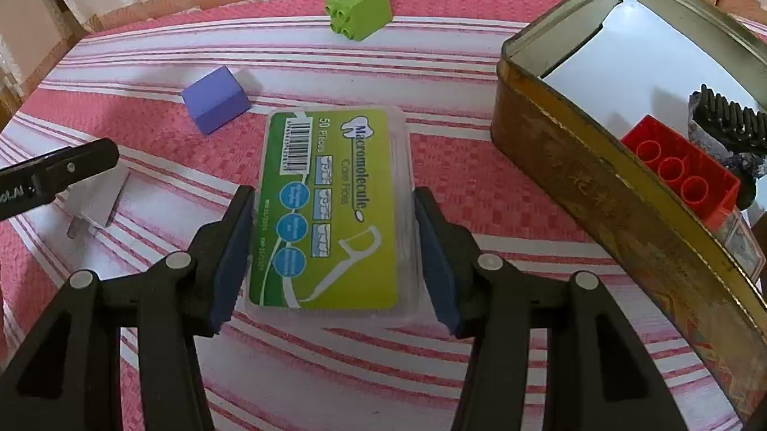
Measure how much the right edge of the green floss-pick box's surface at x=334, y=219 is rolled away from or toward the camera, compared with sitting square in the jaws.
toward by 6°

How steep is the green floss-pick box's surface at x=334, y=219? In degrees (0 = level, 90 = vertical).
12°

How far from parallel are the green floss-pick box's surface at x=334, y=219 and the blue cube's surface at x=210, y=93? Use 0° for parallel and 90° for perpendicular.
11°

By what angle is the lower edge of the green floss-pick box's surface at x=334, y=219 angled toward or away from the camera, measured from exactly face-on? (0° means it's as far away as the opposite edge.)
toward by 17°

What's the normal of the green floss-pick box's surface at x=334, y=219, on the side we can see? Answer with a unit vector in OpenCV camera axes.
[0.03, -0.30, -0.95]

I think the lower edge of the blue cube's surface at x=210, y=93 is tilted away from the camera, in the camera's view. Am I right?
no

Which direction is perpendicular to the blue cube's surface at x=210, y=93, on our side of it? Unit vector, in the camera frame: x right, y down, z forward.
[-0.10, -0.43, -0.90]

